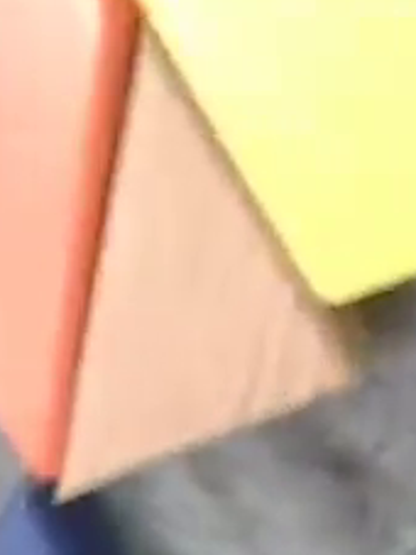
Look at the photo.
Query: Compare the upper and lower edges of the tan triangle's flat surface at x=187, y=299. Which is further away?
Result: lower
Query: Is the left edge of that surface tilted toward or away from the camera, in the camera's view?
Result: away
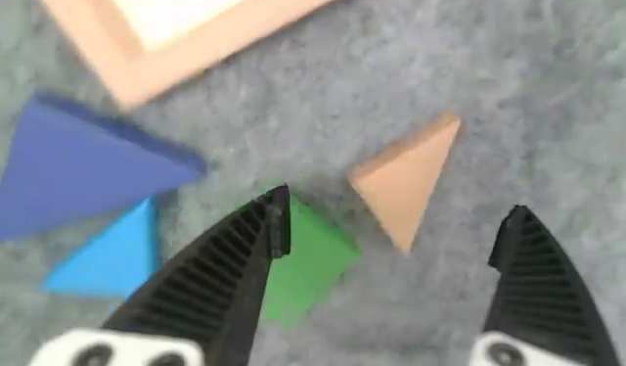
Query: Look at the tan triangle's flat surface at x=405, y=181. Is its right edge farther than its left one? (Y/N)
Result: Y
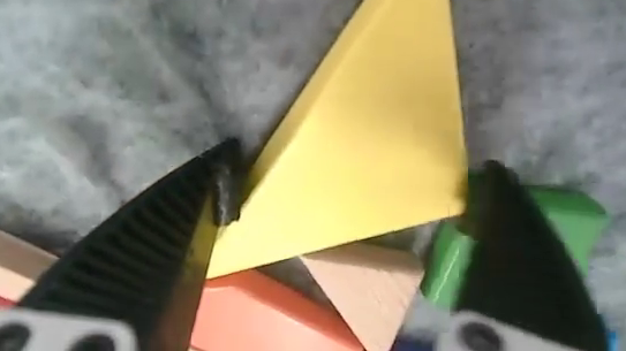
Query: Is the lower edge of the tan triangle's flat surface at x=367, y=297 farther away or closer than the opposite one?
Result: farther away
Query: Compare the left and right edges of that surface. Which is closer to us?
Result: left
